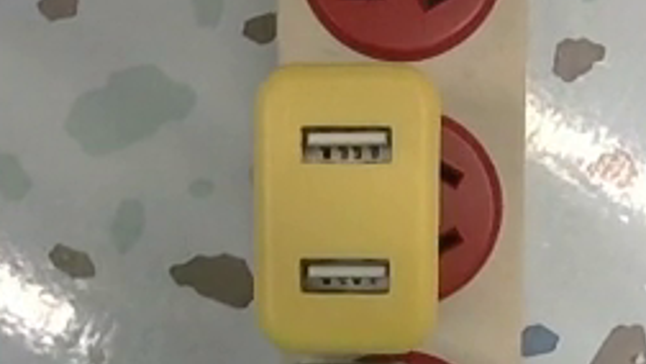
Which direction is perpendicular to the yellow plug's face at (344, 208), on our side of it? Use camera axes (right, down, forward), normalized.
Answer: x=-0.06, y=-0.02, z=-1.00
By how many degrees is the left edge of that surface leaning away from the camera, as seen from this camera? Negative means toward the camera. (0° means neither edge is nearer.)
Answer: 2
